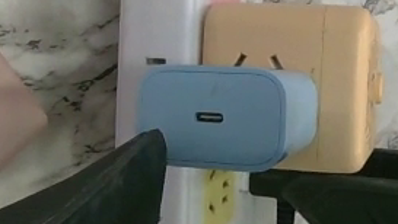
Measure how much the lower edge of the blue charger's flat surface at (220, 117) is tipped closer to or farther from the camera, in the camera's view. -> farther from the camera by 4°
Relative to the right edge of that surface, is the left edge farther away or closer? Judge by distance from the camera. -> farther away
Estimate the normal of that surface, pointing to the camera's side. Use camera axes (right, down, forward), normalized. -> (-0.34, 0.06, -0.94)
